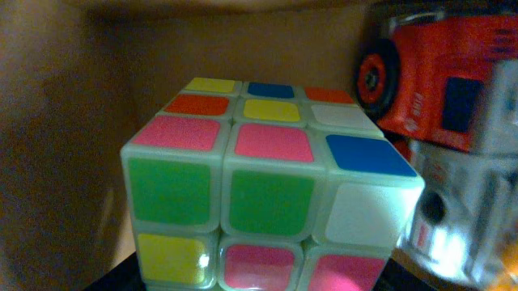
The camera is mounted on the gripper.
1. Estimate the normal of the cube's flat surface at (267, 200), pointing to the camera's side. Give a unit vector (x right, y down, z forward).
(-0.04, 0.41, -0.91)
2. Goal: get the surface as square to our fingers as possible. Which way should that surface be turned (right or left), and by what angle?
Turn it right by 2°
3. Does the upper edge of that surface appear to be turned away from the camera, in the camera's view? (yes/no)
No
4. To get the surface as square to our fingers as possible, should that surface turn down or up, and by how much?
Turn it down by 2°
